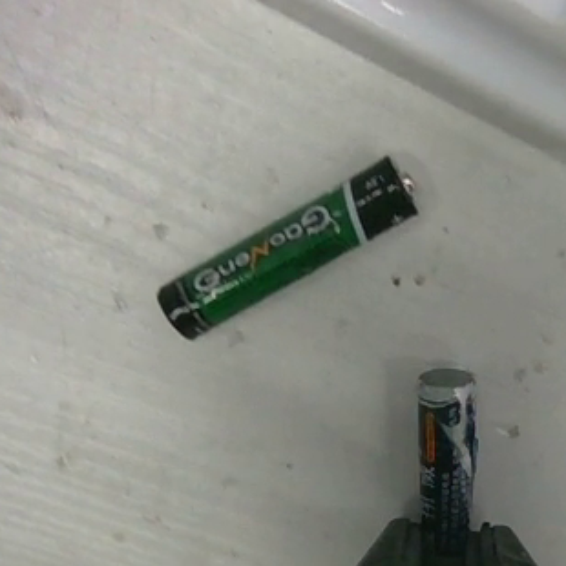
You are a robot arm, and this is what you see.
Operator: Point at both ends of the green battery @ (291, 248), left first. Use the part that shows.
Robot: (166, 317) and (412, 182)
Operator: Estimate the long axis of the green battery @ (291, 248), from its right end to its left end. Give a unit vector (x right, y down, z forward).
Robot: (-0.85, 0.47, 0.24)
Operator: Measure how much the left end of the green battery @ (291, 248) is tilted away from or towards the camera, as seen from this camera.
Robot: 13° away
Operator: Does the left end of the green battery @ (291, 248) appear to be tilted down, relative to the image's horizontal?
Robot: yes
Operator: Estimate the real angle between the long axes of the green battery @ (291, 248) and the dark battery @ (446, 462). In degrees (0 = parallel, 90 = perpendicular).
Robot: 63°
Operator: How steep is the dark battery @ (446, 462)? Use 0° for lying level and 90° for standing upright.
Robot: 2°
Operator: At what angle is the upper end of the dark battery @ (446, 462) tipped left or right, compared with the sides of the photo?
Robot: 1° left
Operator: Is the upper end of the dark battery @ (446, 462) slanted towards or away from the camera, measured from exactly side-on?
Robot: towards
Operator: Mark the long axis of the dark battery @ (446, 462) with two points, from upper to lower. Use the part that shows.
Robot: (446, 369) and (447, 556)
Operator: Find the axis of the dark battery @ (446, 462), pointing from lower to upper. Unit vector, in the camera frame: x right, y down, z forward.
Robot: (-0.06, -0.98, -0.18)
